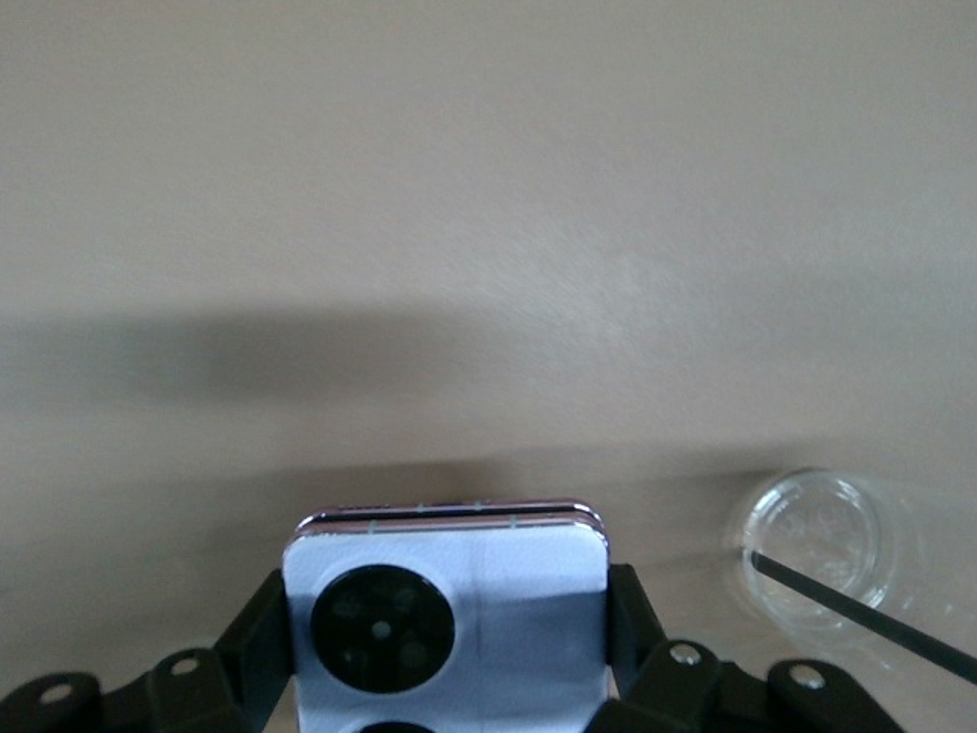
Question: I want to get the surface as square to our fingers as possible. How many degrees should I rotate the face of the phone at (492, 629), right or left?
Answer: turn it 5° left

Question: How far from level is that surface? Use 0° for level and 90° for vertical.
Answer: 5°

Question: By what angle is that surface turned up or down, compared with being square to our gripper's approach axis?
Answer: 1° down

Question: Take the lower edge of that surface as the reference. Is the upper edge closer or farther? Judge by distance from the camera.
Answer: closer

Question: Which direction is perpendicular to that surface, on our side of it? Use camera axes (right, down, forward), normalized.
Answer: x=0.09, y=0.13, z=-0.99

